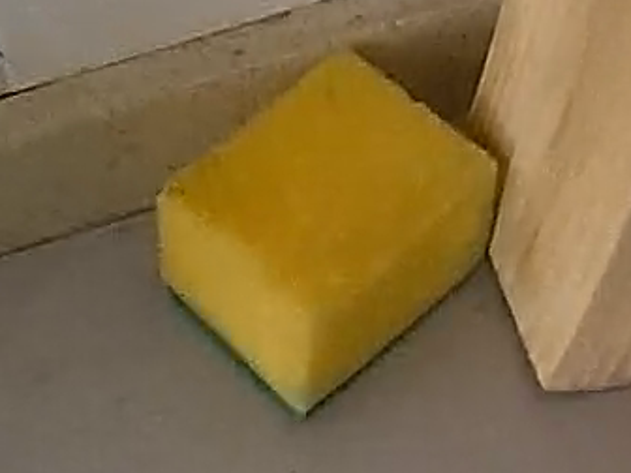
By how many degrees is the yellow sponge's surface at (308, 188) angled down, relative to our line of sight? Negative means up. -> -42
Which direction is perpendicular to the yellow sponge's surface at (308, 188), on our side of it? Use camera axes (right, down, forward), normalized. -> (0.07, -0.64, -0.77)
